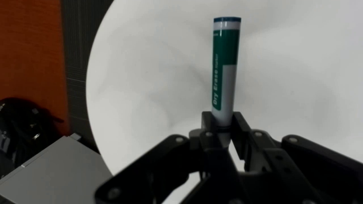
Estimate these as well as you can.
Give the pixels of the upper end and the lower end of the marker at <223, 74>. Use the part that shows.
<226, 16> and <220, 126>

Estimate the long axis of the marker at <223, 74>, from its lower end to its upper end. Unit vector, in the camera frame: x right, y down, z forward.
(-0.02, -0.94, -0.35)

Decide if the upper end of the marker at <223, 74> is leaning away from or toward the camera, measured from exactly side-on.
Toward.

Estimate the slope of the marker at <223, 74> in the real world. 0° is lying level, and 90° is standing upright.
0 deg.

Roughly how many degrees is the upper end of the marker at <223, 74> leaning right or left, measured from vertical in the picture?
Right by 3 deg.

